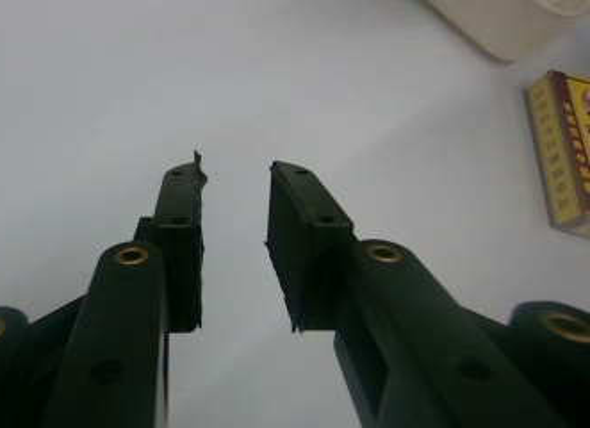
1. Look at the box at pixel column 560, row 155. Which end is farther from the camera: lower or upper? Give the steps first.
Ends: upper column 548, row 72; lower column 573, row 237
Axis, lower to upper (right, down, forward): (0.14, -0.89, 0.44)
Result: the upper end
